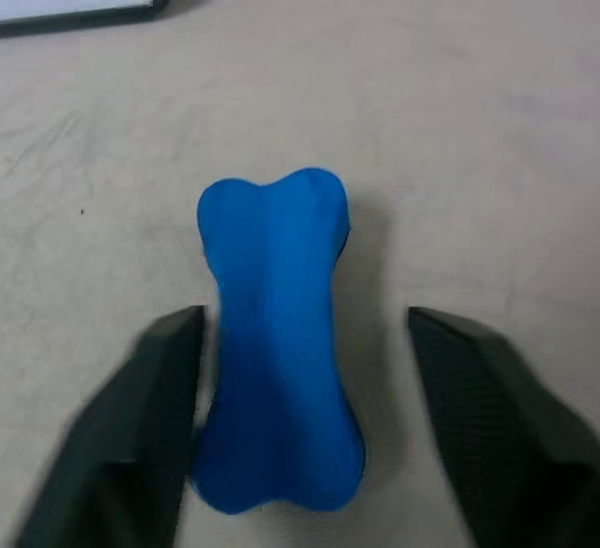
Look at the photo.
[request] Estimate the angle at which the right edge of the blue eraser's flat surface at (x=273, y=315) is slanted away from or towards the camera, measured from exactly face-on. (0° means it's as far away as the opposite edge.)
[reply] 10 degrees towards
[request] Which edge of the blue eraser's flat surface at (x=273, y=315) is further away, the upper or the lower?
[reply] upper
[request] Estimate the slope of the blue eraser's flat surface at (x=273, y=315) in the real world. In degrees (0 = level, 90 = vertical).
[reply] 7 degrees
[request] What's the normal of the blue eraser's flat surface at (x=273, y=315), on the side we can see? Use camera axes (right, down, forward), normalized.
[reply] (-0.11, -0.37, -0.92)
